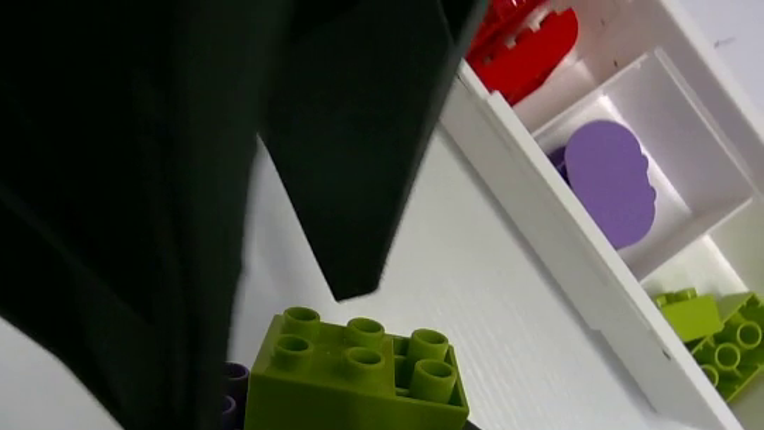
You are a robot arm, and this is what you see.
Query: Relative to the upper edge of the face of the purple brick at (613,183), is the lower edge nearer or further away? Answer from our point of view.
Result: nearer
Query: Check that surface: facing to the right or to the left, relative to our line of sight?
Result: to the right
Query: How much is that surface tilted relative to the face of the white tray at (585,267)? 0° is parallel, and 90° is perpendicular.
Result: 83°
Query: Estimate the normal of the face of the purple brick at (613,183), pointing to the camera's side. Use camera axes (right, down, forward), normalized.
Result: (0.14, -0.29, -0.95)
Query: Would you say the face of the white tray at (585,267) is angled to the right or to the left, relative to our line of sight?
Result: to the left
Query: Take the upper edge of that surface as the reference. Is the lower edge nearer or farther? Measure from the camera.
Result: farther
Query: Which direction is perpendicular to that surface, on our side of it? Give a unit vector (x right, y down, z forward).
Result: (-0.80, 0.58, -0.17)
